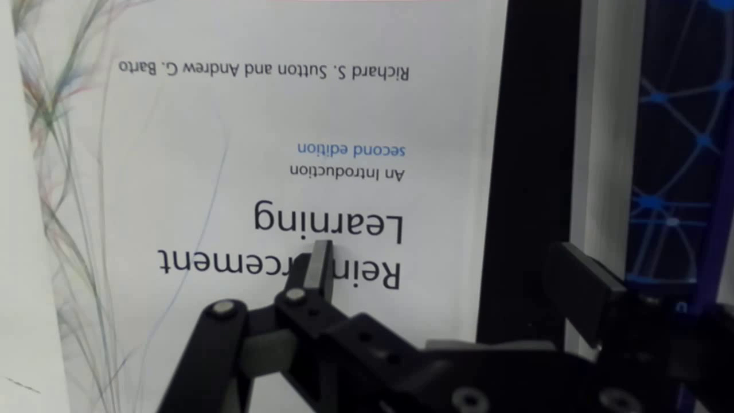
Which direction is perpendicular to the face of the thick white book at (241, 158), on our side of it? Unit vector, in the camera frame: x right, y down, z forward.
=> [-0.07, 0.20, -0.98]
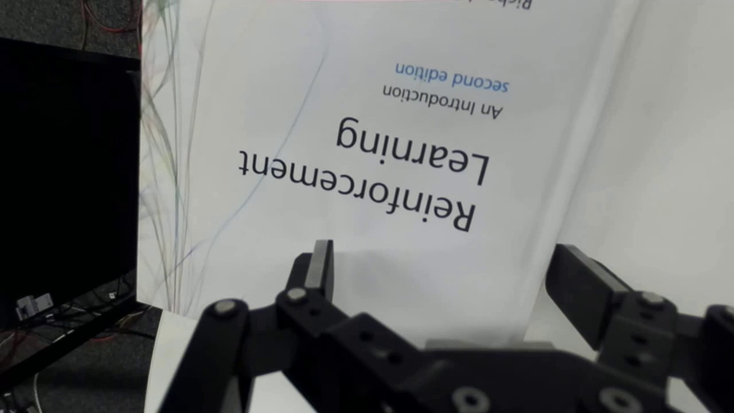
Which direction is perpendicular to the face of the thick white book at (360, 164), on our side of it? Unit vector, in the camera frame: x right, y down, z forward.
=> [-0.24, 0.26, -0.94]
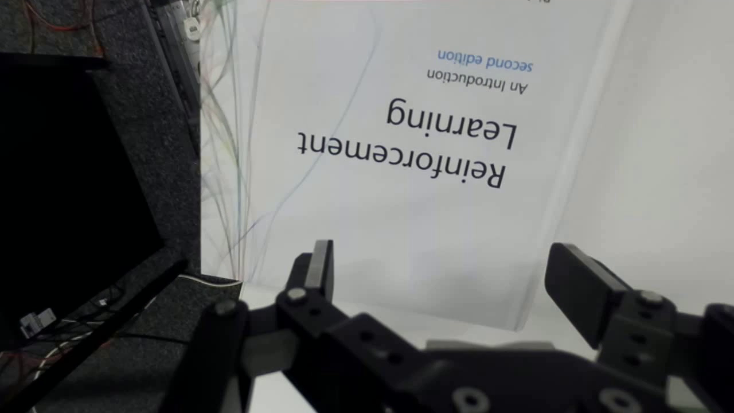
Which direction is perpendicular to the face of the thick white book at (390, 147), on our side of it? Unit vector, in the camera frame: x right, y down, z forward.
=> [-0.10, 0.33, -0.94]
